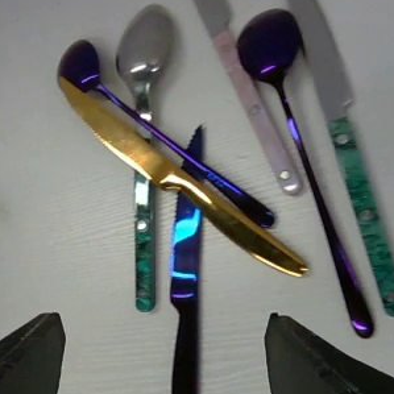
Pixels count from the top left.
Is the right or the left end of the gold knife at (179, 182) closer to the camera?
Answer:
right
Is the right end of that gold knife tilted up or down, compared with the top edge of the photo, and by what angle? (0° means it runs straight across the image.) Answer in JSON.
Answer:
{"direction": "down", "degrees": 37}
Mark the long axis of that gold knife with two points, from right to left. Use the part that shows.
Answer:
(302, 276) and (52, 85)
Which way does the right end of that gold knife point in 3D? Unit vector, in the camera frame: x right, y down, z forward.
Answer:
(0.75, 0.58, -0.32)
